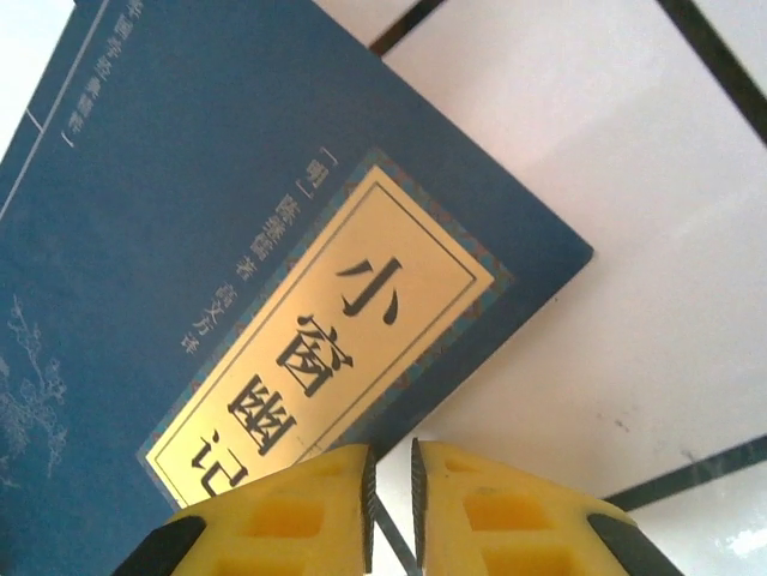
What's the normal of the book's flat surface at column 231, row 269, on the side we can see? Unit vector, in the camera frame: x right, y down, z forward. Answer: (-0.34, 0.08, -0.93)
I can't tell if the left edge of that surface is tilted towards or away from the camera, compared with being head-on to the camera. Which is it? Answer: away
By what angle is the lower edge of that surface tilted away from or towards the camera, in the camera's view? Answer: 4° away
